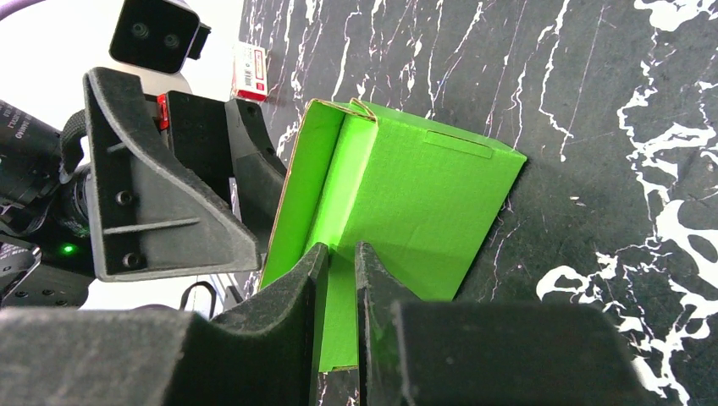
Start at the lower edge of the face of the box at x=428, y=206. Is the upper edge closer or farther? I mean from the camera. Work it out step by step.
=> Normal (right, down, forward): x=0.37, y=0.45, z=-0.81
Result: closer
